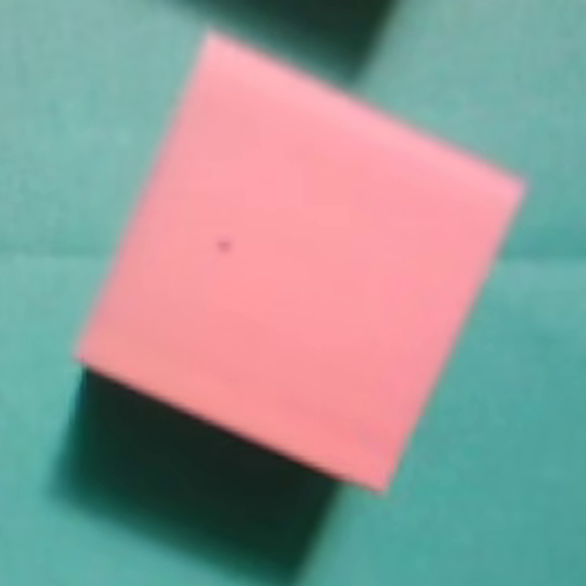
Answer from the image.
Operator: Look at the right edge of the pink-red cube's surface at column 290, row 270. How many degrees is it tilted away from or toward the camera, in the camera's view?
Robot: 7° away from the camera
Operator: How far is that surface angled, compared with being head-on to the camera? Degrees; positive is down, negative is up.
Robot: -5
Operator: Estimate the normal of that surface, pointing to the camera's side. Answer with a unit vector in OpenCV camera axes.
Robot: [0.13, -0.06, -0.99]
